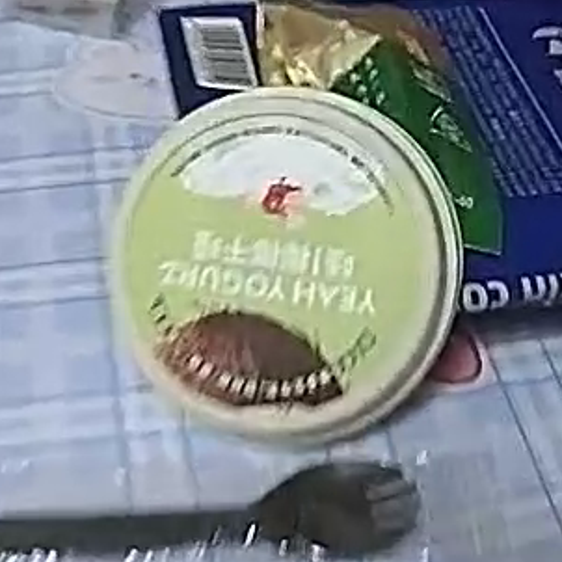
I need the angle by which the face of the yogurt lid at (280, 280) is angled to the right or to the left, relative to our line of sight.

9 degrees to the left.

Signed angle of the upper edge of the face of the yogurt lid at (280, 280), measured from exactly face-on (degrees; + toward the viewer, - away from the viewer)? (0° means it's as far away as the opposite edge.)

0

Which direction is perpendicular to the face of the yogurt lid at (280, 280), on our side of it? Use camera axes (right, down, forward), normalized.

x=-0.16, y=0.01, z=-0.99

